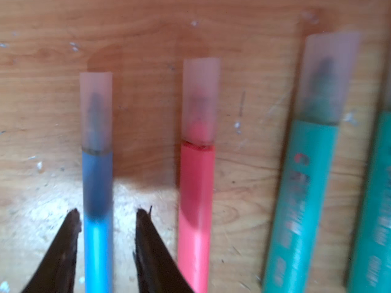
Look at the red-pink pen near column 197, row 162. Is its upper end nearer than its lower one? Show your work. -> Ends: upper column 200, row 58; lower column 192, row 291
Axis, lower to upper (right, down, forward): [0.07, -0.95, -0.31]
Result: Yep
